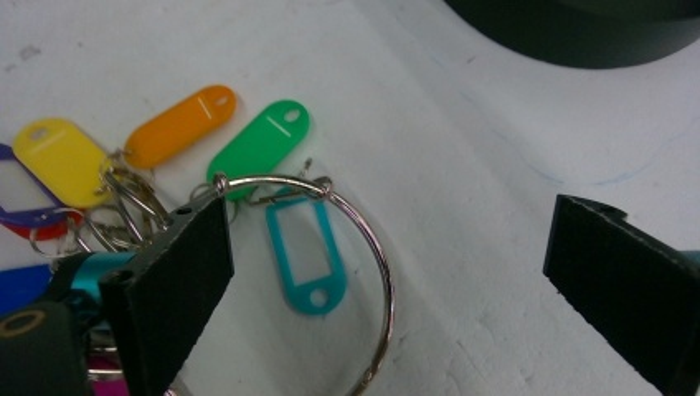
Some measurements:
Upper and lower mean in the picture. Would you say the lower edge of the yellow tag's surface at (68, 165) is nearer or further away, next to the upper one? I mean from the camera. nearer
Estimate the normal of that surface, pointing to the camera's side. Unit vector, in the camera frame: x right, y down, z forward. x=0.05, y=-0.28, z=-0.96
